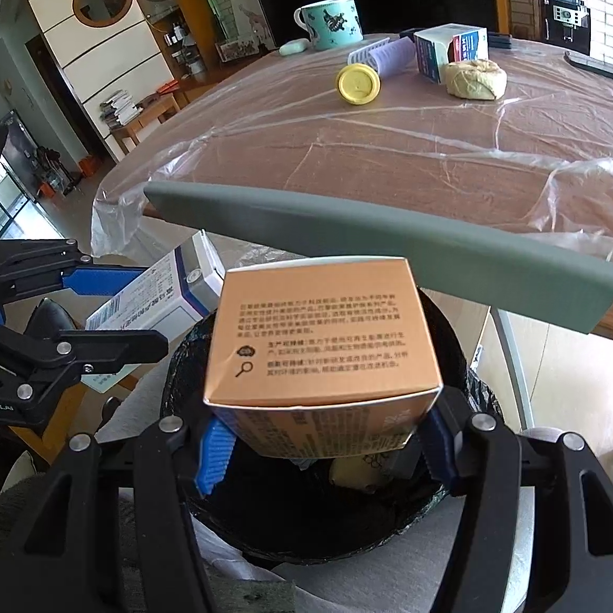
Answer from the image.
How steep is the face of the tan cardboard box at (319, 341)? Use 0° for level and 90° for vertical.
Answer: 11 deg
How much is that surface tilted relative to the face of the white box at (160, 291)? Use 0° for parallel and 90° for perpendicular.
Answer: 17 deg
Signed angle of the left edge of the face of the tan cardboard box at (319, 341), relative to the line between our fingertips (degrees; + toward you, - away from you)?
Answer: -4
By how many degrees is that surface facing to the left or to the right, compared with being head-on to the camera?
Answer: left by 5 deg
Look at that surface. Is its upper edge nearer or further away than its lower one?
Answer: further away
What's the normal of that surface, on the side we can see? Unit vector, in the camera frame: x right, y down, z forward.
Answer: [-0.11, -0.59, -0.80]
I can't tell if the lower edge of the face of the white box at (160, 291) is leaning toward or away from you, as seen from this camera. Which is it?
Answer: toward
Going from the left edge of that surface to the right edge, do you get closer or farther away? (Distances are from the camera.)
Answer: closer
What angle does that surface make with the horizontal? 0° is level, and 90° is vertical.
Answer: 8 deg
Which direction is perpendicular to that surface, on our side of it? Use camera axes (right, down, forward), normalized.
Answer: [-0.39, -0.59, -0.71]
